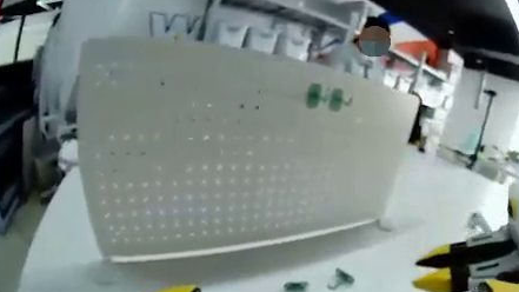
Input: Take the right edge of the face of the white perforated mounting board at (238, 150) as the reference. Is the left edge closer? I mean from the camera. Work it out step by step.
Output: Normal (right, down, forward): [0.34, 0.32, -0.88]
Result: yes
